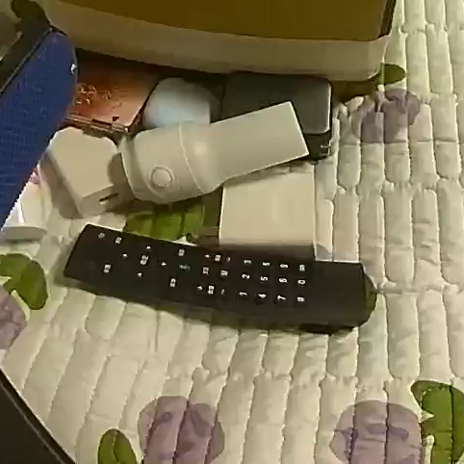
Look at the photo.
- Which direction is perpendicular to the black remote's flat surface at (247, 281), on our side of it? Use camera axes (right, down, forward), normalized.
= [0.02, -0.54, -0.84]
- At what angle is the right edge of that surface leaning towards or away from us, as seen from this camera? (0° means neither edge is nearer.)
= 2 degrees away
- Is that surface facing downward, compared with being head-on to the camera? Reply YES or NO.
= NO
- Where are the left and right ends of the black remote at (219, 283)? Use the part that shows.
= (67, 248) and (375, 300)
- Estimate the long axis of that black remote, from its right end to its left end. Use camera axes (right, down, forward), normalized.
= [-0.98, -0.15, 0.09]
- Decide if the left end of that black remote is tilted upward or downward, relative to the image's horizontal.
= up
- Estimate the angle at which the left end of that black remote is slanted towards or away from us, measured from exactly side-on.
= 6 degrees away
